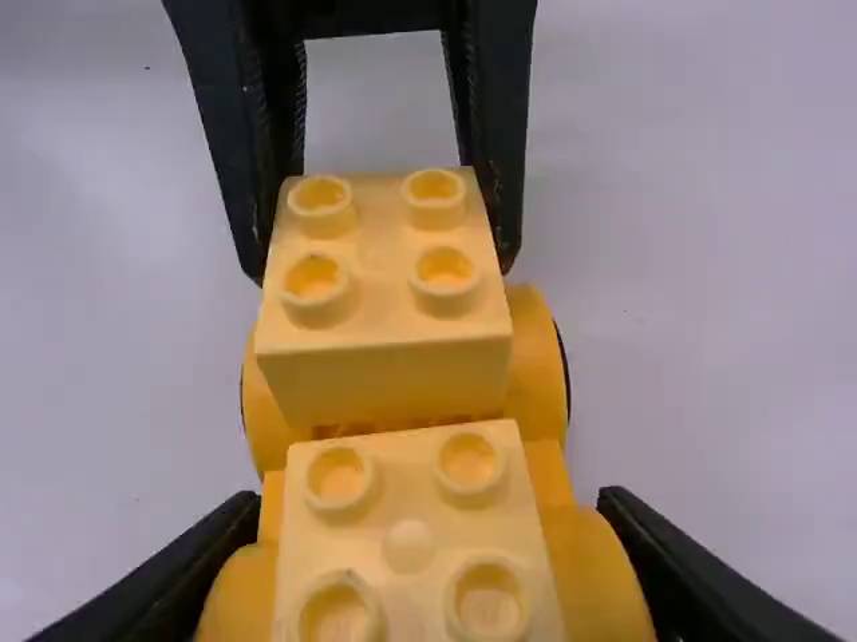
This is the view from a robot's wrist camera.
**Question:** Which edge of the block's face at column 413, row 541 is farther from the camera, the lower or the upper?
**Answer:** The upper edge

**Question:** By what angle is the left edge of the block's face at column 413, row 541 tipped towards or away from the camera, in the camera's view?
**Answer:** 3 deg away from the camera

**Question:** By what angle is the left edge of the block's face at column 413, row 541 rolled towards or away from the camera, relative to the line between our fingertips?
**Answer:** 0 deg

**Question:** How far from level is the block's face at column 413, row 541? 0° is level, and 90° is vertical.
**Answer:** 3 deg

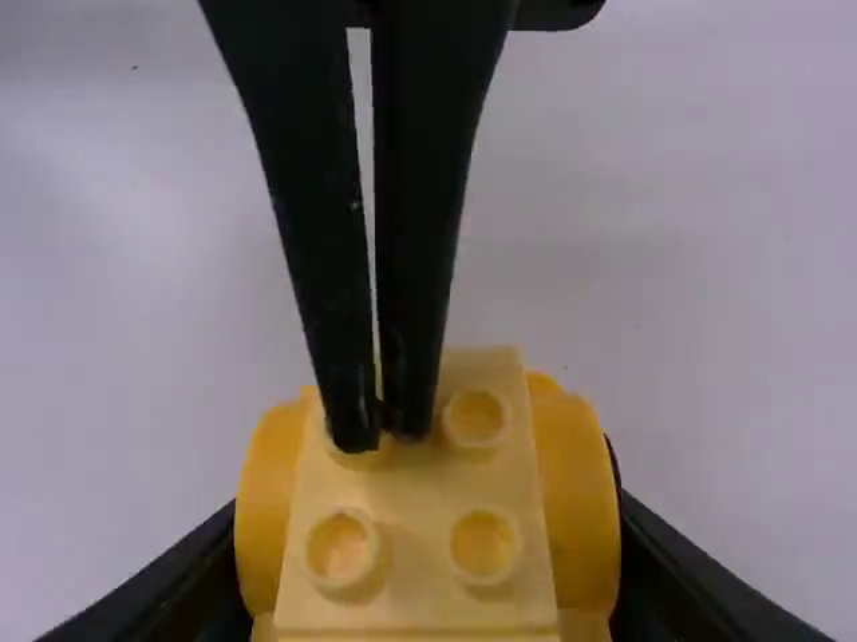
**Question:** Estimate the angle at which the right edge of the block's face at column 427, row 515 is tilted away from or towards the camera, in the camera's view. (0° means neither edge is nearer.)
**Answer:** 5 deg towards the camera

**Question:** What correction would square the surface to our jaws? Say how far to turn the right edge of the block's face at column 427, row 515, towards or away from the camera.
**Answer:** Turn it 4 deg away from the camera

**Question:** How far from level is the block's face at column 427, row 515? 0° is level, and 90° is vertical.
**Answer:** 8 deg

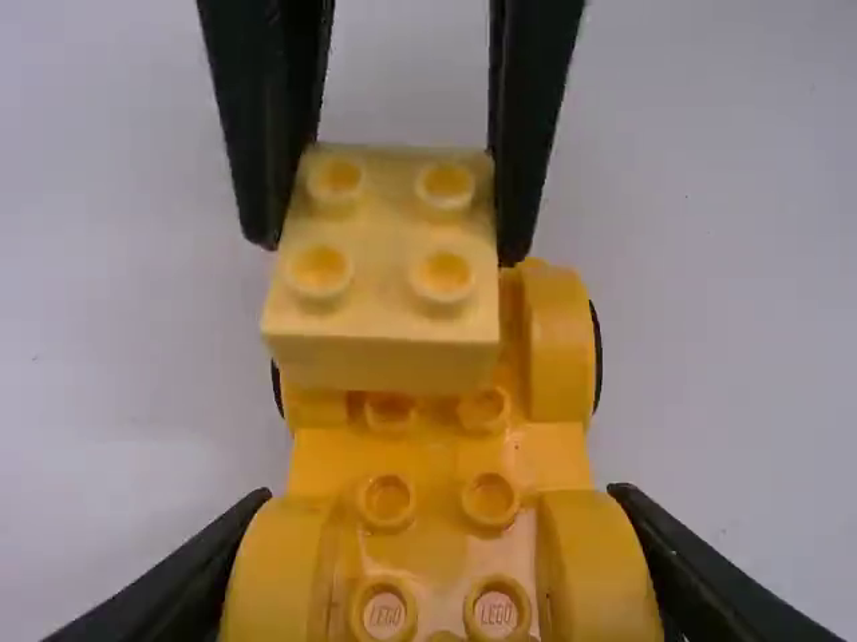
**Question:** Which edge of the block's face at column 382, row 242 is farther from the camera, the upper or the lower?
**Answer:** The upper edge

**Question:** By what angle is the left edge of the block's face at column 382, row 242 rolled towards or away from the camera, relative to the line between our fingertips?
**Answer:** 2 deg towards the camera

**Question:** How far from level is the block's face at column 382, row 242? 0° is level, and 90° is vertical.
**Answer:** 10 deg

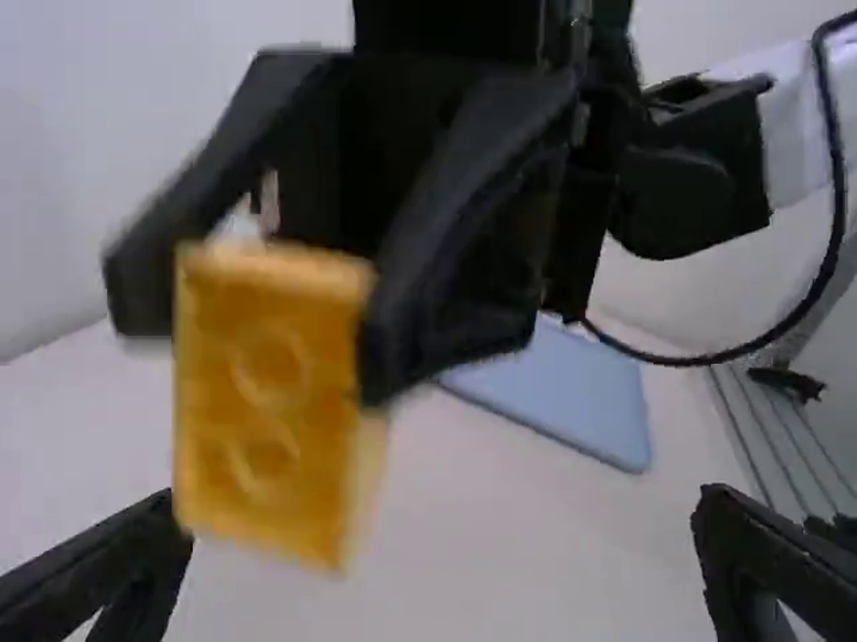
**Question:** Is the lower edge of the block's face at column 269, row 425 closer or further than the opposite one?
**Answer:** Further

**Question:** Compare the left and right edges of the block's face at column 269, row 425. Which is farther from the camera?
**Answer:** The left edge

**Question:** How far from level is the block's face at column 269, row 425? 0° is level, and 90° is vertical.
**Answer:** 76 deg

